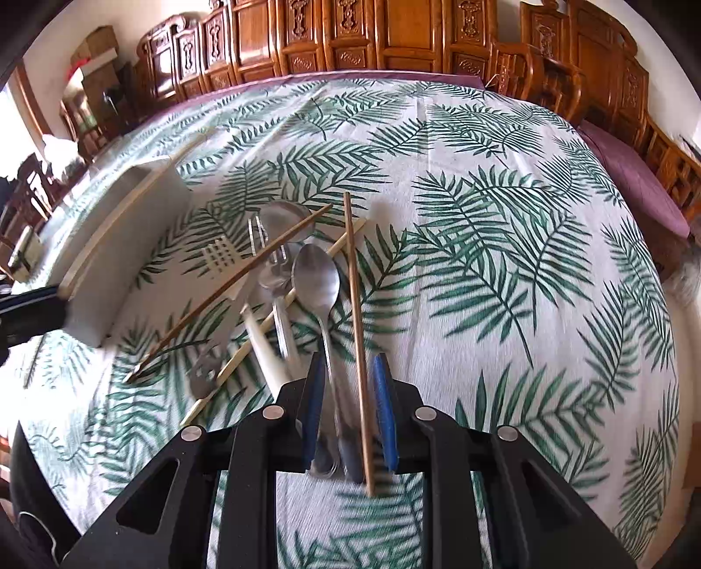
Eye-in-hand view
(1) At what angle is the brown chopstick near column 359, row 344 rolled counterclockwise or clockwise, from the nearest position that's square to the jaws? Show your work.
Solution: Ends: upper column 346, row 191; lower column 370, row 496
Axis, lower to upper (right, down, forward): [-0.07, -0.86, 0.51]
Fingers: [-0.01, -0.22, 0.98]
Result: CCW by 5 degrees.
